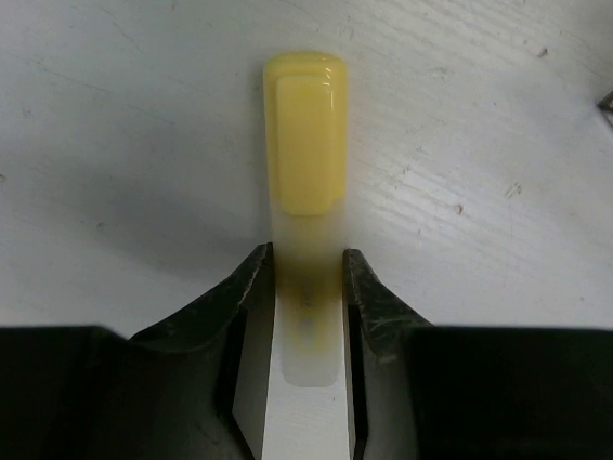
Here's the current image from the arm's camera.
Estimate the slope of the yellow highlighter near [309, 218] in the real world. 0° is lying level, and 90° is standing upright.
2°
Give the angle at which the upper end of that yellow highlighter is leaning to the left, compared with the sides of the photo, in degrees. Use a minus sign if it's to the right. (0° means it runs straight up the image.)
3
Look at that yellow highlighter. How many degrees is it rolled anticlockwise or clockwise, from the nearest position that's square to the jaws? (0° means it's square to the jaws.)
Anticlockwise by 1°
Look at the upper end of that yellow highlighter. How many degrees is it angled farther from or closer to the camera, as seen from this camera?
Closer by 32°
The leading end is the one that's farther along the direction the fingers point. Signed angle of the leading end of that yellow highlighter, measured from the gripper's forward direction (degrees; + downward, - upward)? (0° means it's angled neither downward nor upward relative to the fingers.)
-65
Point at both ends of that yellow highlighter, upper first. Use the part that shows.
[301, 52] and [317, 386]
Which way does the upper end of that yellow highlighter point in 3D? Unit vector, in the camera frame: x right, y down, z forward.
x=-0.05, y=-0.88, z=-0.48
